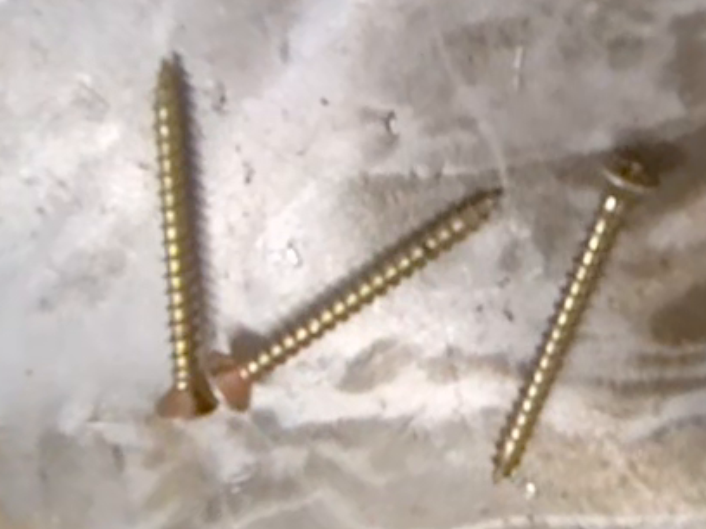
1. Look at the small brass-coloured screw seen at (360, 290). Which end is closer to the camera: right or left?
right
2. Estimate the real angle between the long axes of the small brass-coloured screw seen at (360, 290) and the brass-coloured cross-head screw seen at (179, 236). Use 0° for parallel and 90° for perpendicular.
57 degrees
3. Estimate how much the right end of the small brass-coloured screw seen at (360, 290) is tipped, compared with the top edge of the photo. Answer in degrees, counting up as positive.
35
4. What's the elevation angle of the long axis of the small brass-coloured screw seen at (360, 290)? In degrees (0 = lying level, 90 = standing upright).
5 degrees
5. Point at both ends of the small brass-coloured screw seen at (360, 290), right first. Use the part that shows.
(499, 192) and (216, 392)
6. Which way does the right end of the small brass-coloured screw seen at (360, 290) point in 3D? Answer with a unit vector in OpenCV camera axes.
x=0.78, y=-0.52, z=-0.35
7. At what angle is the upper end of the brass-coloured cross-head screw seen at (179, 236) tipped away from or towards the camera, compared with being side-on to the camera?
towards by 11 degrees
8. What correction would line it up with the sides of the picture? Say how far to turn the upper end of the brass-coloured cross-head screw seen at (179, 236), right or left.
turn it right by 4 degrees
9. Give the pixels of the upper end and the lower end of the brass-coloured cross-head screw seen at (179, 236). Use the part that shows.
(167, 56) and (192, 417)
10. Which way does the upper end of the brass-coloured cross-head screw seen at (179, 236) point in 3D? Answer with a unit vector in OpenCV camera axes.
x=-0.05, y=-0.97, z=-0.22
